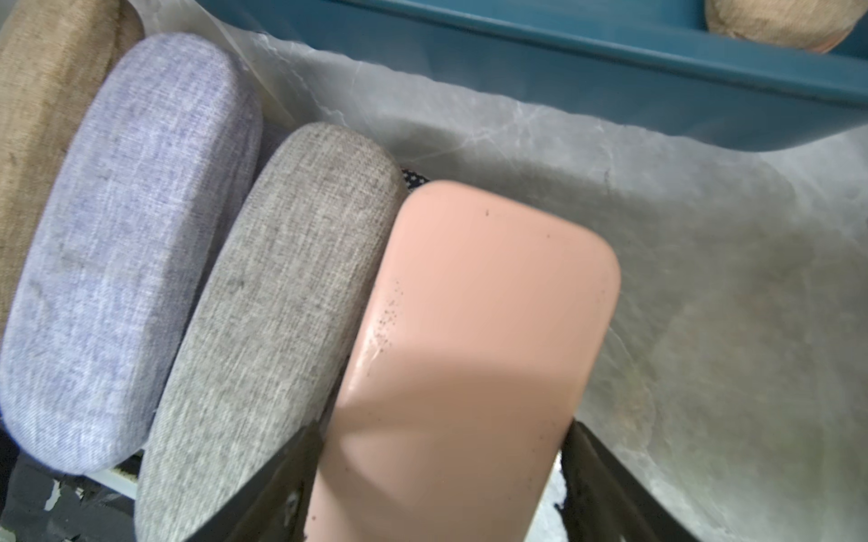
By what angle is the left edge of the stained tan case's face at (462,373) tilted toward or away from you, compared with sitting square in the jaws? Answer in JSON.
{"direction": "away", "degrees": 4}
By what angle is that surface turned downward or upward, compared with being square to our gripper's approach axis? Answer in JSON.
{"direction": "up", "degrees": 28}
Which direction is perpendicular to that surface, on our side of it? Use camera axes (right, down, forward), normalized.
[-0.07, -0.02, -1.00]
